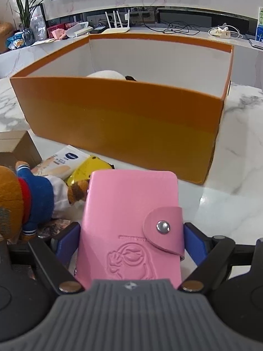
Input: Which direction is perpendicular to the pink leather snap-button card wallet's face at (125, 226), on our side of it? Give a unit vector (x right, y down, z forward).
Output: (-0.01, -0.56, -0.83)
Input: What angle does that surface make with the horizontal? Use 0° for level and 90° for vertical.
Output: 7°
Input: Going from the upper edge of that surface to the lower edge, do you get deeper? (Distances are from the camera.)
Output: no
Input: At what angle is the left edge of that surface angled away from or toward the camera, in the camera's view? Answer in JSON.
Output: {"direction": "away", "degrees": 2}
